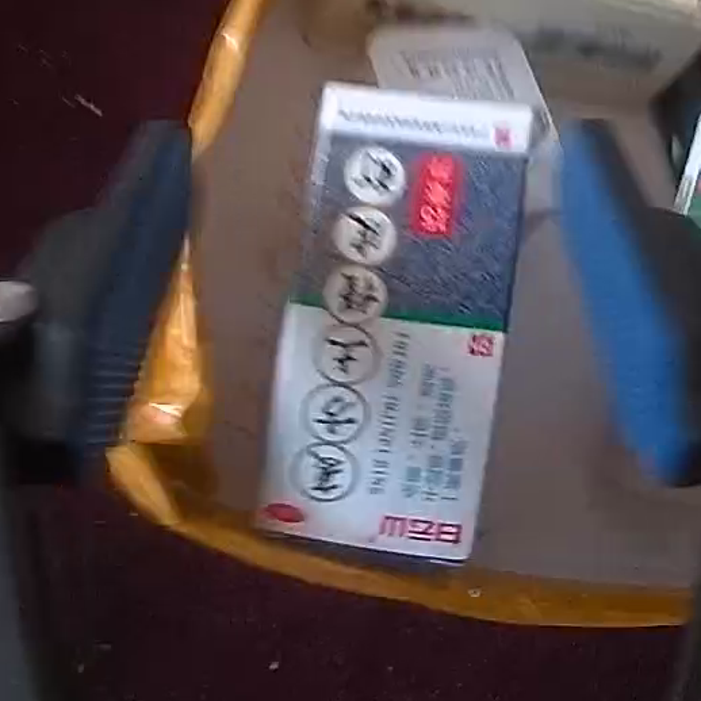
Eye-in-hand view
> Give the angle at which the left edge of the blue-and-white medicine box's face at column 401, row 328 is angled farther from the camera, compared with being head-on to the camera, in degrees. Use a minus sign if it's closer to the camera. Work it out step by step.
Normal (right, down, forward): [-0.08, -0.05, -1.00]
Result: 1
